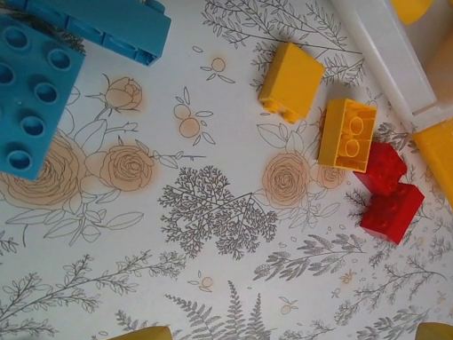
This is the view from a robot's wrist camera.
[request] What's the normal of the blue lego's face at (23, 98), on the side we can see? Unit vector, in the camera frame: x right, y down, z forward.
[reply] [0.38, 0.12, -0.92]
